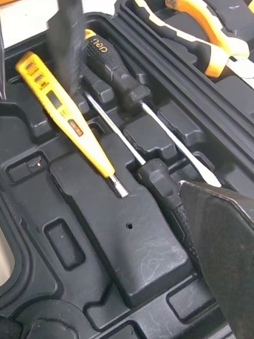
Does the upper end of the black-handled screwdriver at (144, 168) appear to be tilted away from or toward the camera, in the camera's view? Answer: away from the camera
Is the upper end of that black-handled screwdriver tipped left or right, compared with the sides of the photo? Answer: left
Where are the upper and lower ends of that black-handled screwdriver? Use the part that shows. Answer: (88, 89) and (206, 256)
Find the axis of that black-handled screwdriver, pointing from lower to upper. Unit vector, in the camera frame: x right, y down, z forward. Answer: [-0.50, -0.77, 0.39]
